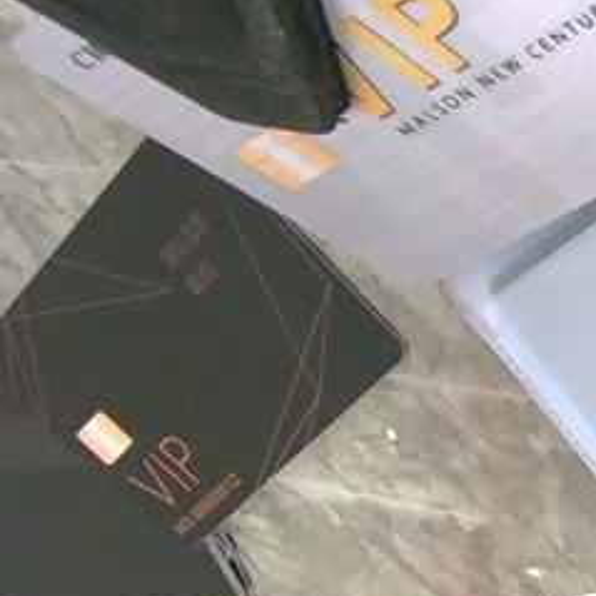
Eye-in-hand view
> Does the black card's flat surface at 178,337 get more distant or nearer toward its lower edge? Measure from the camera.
more distant
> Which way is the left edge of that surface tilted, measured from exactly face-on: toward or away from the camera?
away
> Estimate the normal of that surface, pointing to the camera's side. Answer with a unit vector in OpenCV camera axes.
x=-0.69, y=0.37, z=-0.63
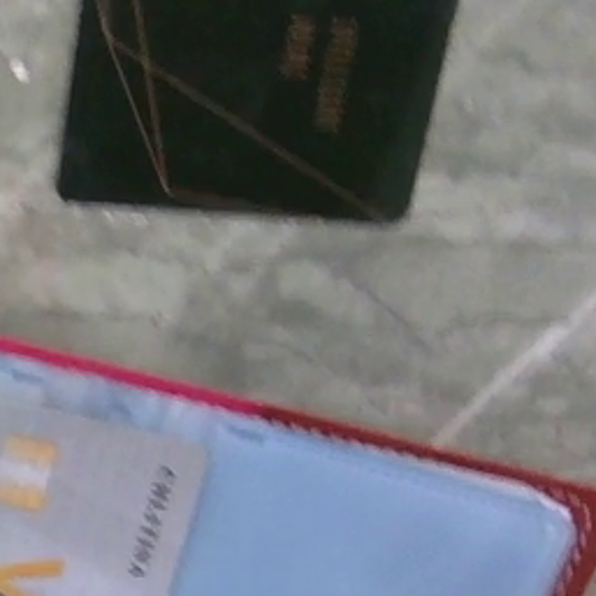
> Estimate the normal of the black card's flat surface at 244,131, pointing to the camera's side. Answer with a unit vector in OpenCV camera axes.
x=0.29, y=0.06, z=-0.96
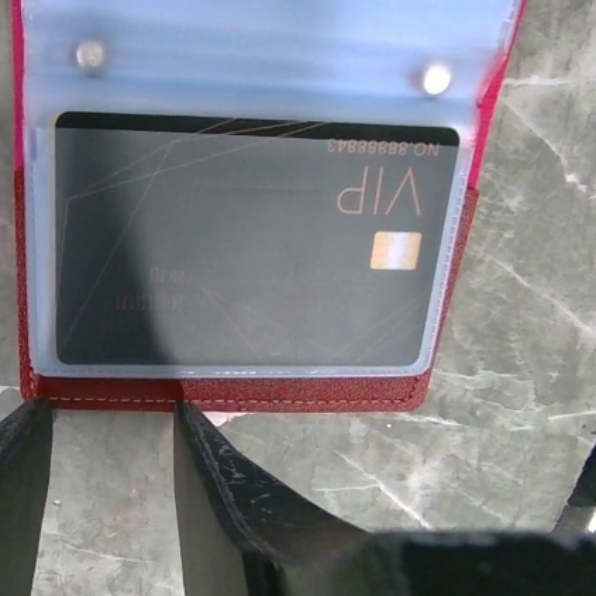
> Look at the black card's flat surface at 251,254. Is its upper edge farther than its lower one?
nope
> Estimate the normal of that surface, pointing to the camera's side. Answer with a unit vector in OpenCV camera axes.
x=0.32, y=0.28, z=-0.91
